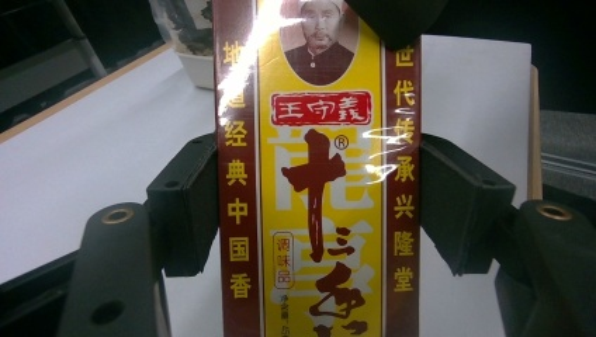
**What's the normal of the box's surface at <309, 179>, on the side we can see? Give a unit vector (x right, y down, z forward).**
(0.01, -0.02, -1.00)

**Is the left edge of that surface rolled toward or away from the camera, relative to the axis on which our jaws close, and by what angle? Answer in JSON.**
{"direction": "none", "degrees": 0}

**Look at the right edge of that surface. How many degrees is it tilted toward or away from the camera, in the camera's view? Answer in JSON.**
{"direction": "away", "degrees": 3}

